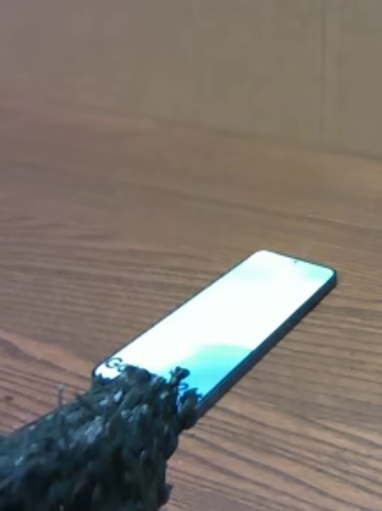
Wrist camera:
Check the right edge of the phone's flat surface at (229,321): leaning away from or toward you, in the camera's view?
Toward me

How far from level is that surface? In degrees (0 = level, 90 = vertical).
1°

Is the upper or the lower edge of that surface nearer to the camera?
The lower edge

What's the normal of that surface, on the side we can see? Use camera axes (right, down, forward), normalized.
(-0.14, -0.86, -0.50)

